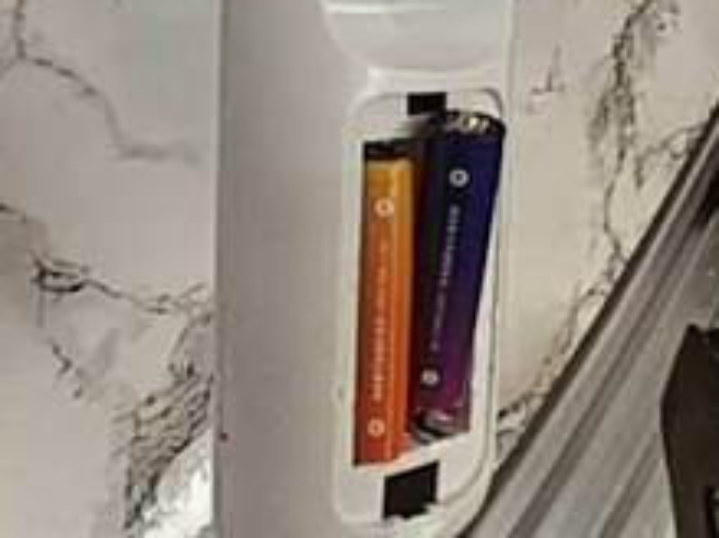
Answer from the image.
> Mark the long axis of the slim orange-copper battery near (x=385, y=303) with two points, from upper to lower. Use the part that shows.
(x=391, y=142) and (x=378, y=464)
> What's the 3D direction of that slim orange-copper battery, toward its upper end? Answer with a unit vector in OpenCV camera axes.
(0.03, -0.96, -0.29)
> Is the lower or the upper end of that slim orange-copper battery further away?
The lower end.
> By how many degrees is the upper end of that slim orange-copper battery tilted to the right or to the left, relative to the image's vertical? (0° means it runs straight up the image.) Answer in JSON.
{"direction": "right", "degrees": 2}
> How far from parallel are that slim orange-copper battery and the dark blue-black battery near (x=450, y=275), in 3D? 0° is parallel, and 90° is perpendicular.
3 degrees.
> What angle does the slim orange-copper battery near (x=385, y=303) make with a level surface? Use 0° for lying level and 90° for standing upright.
27 degrees.
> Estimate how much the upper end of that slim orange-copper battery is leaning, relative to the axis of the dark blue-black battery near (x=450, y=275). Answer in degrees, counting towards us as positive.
0
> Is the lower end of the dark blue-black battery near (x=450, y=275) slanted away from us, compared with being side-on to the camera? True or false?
True.
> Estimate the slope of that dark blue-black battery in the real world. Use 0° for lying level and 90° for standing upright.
28 degrees.
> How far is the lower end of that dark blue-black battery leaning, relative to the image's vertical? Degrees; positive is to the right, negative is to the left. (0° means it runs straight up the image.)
-5
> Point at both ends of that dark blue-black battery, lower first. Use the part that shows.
(x=434, y=438) and (x=465, y=112)
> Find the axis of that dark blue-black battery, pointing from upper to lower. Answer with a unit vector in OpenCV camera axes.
(-0.07, 0.95, 0.29)
